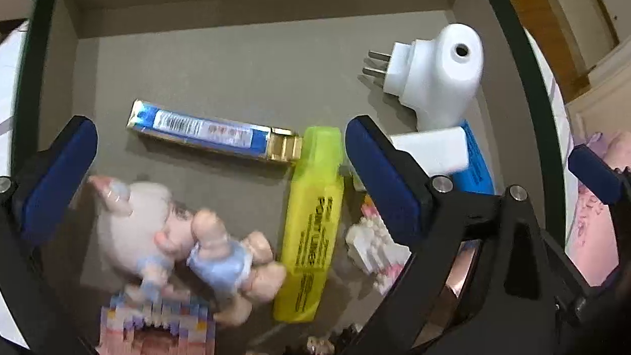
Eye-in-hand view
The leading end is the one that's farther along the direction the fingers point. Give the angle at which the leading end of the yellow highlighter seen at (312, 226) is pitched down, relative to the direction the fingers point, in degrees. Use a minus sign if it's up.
-49

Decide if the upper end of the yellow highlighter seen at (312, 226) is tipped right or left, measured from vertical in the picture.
Right.

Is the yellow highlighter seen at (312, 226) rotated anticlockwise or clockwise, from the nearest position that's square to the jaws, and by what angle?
Clockwise by 10 degrees.

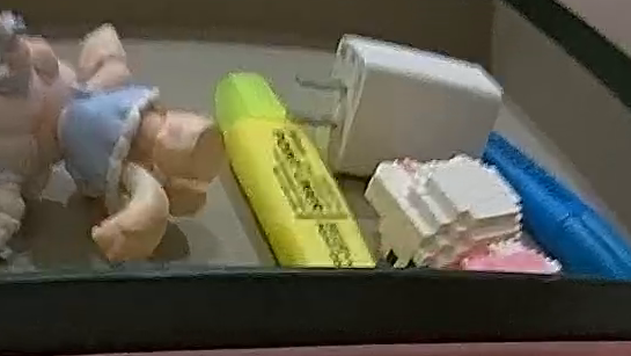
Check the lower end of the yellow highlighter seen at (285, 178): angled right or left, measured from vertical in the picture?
Right.

